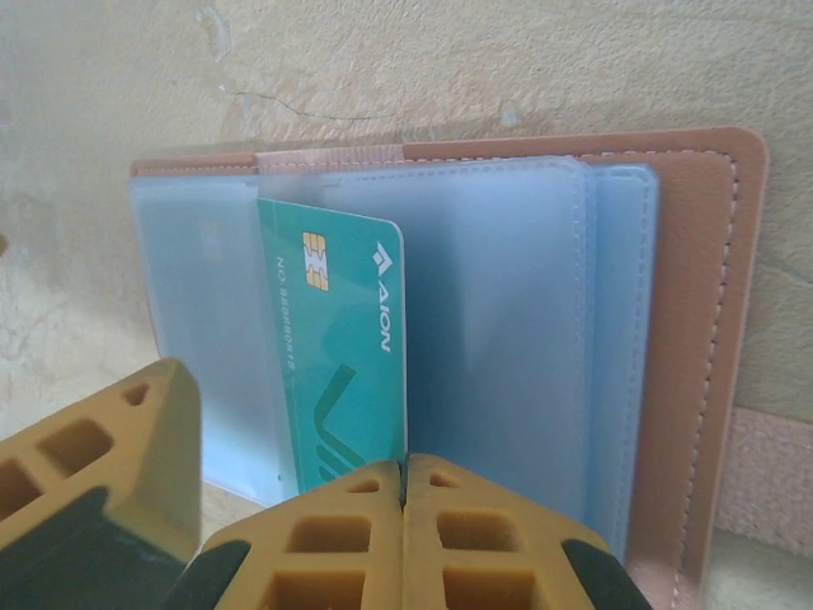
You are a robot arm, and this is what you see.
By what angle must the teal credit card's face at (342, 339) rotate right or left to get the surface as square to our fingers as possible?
Turn it 42 deg right

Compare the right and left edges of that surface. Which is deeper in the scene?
Left

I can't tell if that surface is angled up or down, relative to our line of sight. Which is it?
Down

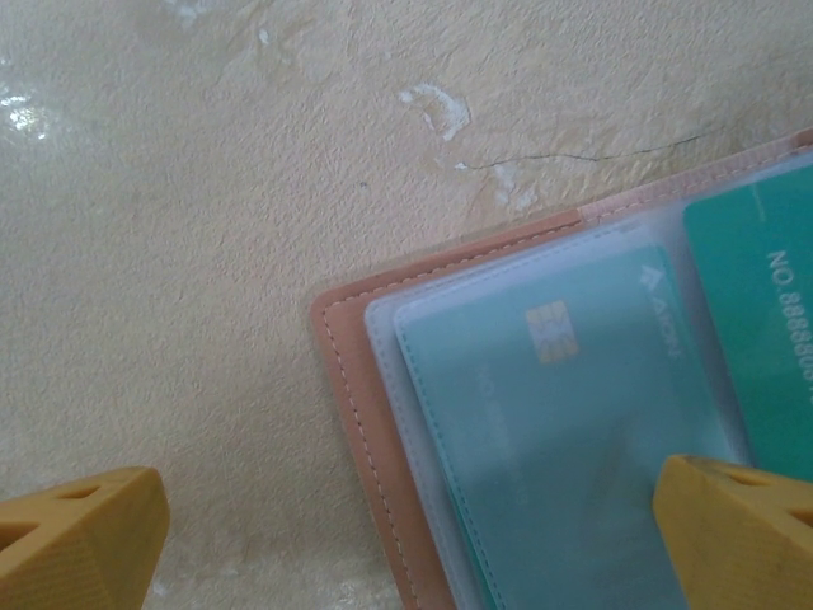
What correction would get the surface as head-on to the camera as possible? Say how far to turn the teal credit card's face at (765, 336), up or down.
Turn it 11 deg up

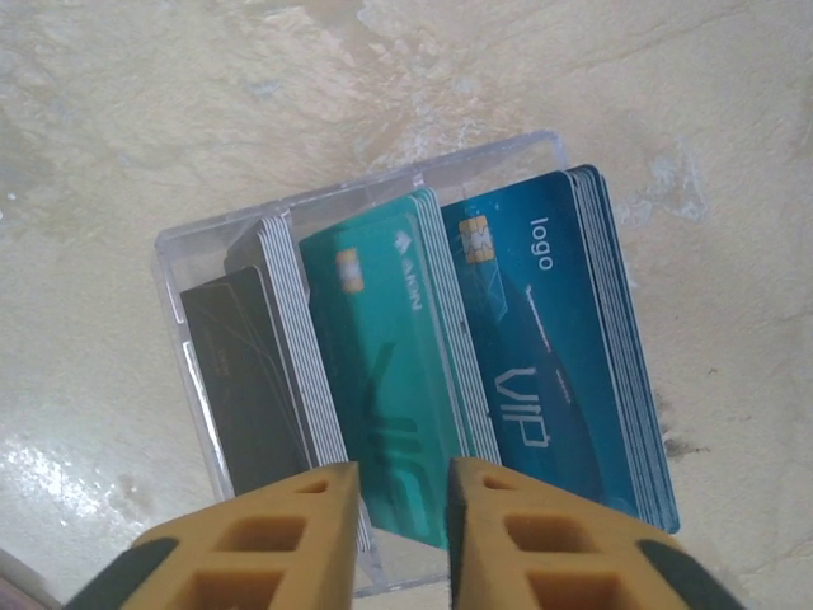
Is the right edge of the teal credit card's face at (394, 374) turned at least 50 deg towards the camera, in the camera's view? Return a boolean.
False

